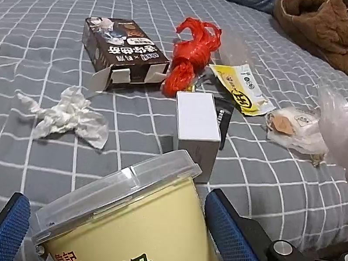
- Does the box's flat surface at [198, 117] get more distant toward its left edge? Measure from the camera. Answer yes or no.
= no
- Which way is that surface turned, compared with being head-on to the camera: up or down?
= up
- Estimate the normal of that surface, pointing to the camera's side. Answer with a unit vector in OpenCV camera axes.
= (0.07, -0.69, -0.72)
